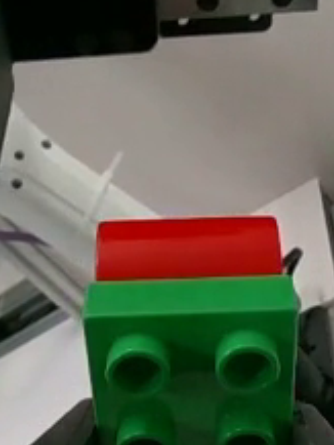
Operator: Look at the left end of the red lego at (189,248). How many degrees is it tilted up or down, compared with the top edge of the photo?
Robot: down by 4°
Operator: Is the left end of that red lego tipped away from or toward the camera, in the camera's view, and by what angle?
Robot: toward by 1°
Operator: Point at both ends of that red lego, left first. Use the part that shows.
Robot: (94,254) and (283,242)
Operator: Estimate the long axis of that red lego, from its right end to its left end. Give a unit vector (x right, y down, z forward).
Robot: [-1.00, 0.06, 0.00]
